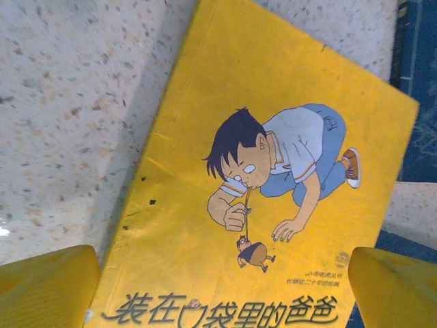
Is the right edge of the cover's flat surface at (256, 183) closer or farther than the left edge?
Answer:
Farther
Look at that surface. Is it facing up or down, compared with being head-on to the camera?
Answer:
Down
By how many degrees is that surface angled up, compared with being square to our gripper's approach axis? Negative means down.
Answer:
22
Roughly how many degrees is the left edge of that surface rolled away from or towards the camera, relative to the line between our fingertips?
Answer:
Towards by 19 deg
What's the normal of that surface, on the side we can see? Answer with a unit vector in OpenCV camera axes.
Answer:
x=0.30, y=0.08, z=-0.95
